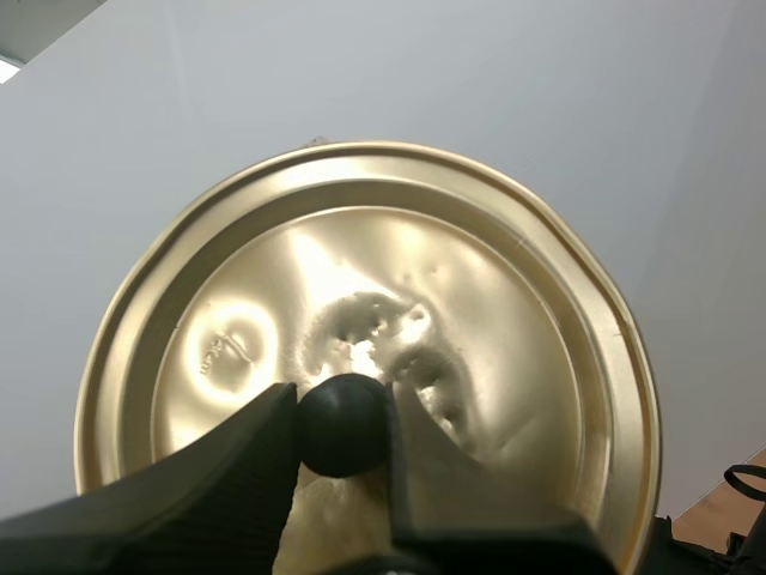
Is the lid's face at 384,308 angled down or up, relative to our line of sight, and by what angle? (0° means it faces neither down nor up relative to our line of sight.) up by 6 degrees
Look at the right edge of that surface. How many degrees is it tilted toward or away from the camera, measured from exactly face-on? toward the camera by 3 degrees
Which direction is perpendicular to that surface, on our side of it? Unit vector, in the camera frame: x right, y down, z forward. x=-0.06, y=-0.15, z=-0.99
